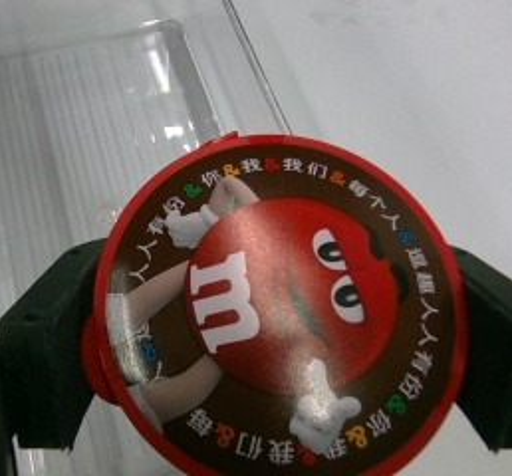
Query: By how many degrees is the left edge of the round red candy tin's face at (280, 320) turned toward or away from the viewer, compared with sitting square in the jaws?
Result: Toward the viewer by 1°.
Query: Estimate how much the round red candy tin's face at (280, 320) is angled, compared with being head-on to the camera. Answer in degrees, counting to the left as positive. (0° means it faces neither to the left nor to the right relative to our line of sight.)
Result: -9
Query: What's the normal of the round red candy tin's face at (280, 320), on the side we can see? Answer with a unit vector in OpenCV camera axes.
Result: x=0.10, y=-0.26, z=-0.96
